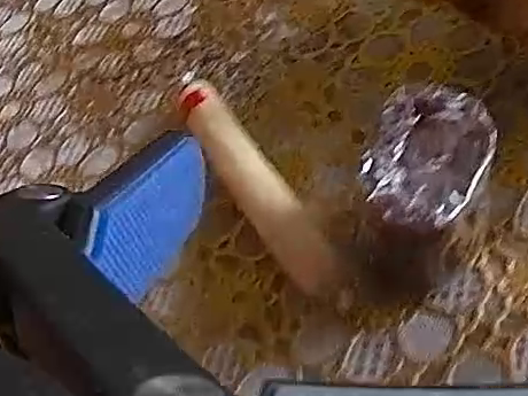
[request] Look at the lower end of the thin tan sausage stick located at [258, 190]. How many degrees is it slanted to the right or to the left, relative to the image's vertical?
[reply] to the right by 35°
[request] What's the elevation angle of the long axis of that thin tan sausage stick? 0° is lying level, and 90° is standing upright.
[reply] 4°
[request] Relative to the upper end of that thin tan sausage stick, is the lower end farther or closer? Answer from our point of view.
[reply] closer
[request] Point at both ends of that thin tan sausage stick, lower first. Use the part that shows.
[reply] [334, 294] and [185, 82]
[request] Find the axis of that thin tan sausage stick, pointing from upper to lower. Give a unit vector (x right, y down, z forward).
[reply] (0.44, 0.64, -0.63)
